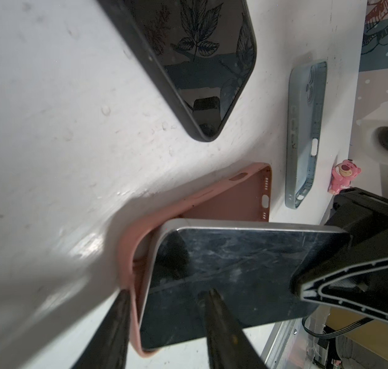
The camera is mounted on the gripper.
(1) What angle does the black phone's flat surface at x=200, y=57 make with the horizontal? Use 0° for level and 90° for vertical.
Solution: 1 deg.
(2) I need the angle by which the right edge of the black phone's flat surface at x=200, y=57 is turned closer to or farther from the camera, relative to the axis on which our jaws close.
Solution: 42 deg farther.
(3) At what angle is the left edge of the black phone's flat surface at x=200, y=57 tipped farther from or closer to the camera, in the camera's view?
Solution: 52 deg closer.
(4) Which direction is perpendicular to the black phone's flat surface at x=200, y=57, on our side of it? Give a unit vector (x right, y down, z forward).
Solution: x=0.76, y=0.19, z=-0.62
